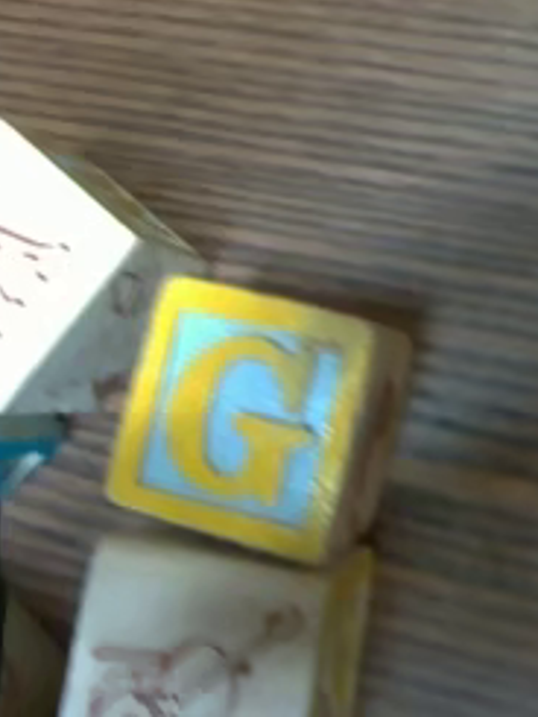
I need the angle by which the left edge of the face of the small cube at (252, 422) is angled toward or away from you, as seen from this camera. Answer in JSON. {"direction": "away", "degrees": 18}
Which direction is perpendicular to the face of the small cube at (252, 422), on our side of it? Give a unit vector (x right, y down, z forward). [-0.30, -0.03, -0.95]
